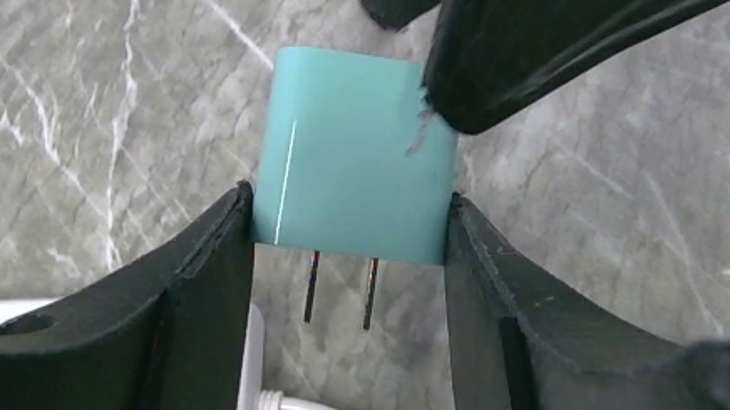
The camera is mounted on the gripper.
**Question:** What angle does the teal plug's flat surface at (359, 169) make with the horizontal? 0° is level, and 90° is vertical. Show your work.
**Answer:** Normal (right, down, forward): x=0.08, y=-0.04, z=-1.00
Up: x=-0.06, y=-0.37, z=-0.93
Result: 21 deg

